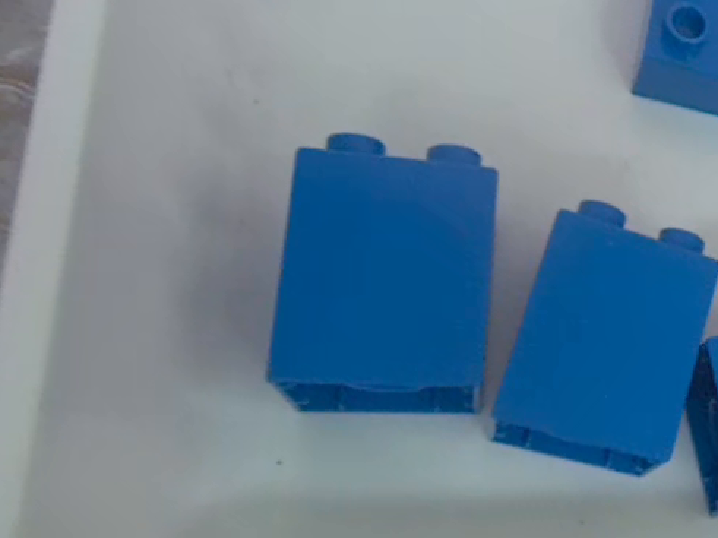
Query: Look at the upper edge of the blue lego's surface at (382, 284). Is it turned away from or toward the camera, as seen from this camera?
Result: Away.
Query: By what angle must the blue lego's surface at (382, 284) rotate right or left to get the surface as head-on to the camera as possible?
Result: Turn it 5 degrees right.
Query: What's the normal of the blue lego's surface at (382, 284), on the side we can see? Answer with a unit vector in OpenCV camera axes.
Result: (-0.10, -0.26, -0.96)
